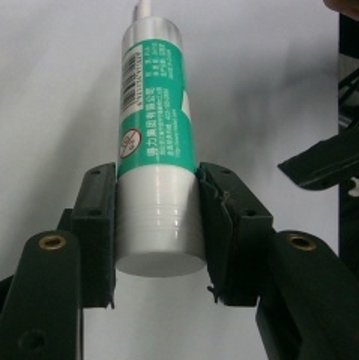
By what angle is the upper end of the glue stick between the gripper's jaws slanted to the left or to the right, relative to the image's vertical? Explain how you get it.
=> Ends: upper <147, 1>; lower <161, 276>
Result: Left by 3°
